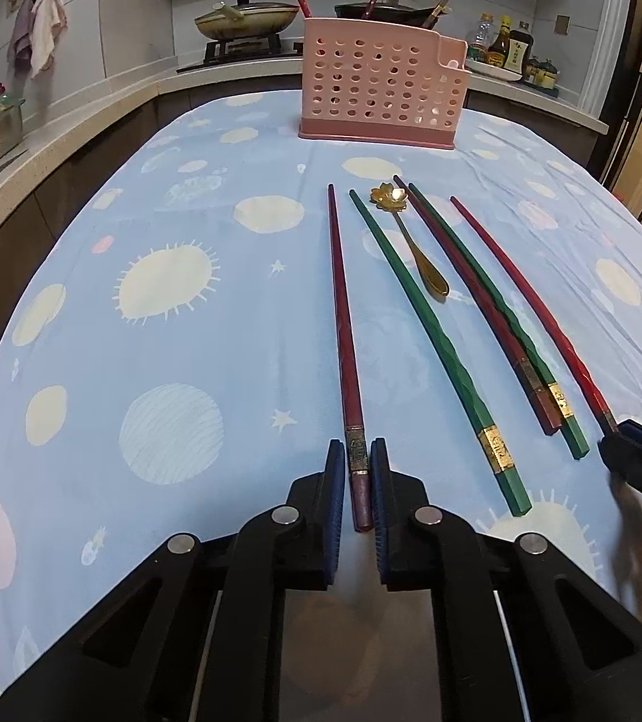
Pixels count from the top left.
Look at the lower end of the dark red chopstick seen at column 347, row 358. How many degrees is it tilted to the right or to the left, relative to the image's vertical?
Right by 6°.

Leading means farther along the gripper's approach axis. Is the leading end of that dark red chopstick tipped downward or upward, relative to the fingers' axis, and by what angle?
Up by 41°.

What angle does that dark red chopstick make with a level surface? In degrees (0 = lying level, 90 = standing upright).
0°.

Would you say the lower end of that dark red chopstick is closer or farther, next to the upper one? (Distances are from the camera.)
Closer.

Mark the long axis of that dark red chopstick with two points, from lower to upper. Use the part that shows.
column 365, row 532 and column 330, row 184

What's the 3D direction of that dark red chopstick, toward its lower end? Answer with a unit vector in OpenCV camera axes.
(0.04, 0.83, -0.56)

